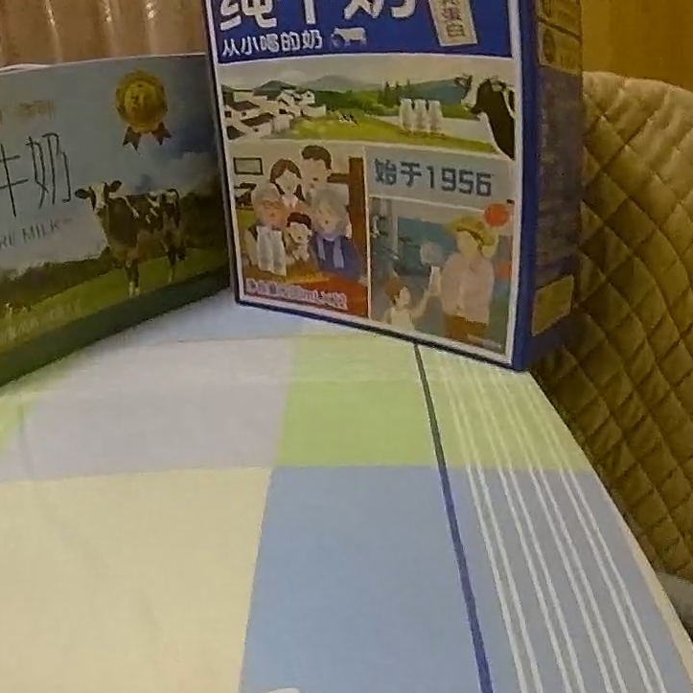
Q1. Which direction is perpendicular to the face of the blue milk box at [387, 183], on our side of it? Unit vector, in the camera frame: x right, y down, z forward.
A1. (-0.57, 0.28, -0.78)

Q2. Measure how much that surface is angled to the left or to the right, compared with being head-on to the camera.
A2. To the left by 31°.

